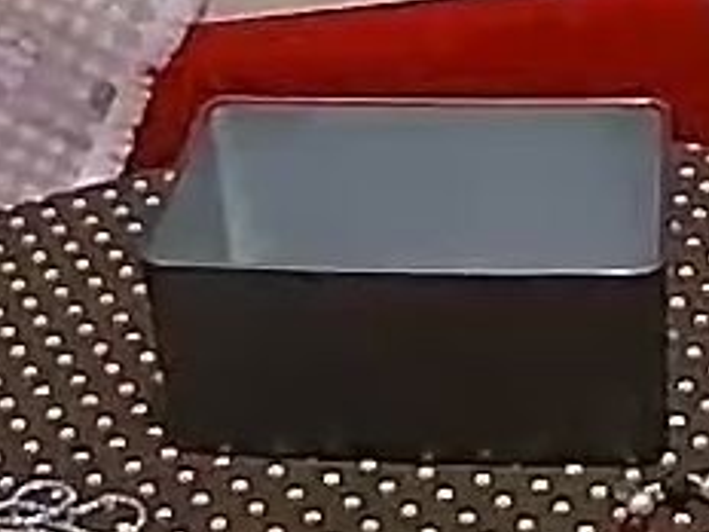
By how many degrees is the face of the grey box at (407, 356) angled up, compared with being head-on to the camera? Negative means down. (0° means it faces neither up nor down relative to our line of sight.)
-38
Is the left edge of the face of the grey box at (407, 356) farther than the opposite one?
yes
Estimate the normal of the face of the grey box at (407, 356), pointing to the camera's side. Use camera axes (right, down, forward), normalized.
[-0.15, 0.57, -0.81]
